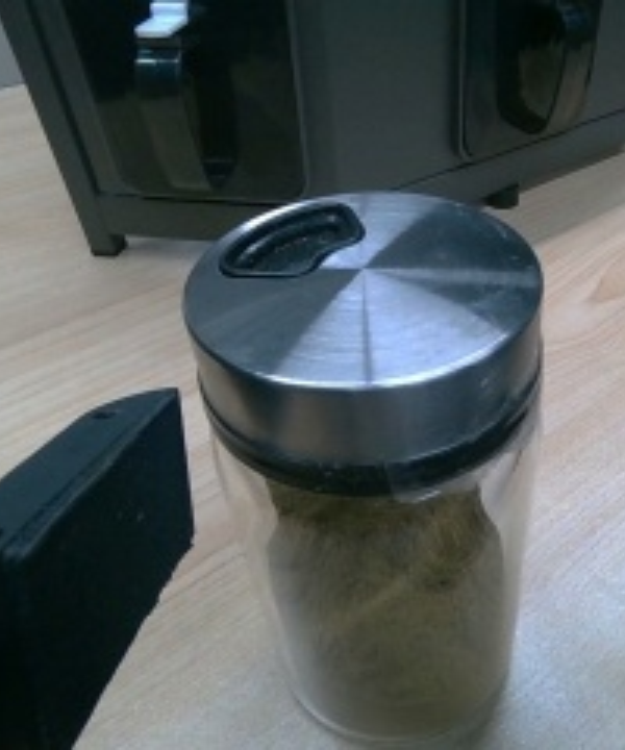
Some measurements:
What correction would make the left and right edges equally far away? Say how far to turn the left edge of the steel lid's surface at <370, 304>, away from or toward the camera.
turn it 7 degrees toward the camera
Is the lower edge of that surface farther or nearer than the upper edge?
nearer
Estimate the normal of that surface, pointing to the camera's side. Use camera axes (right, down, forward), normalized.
[-0.13, -0.77, -0.63]
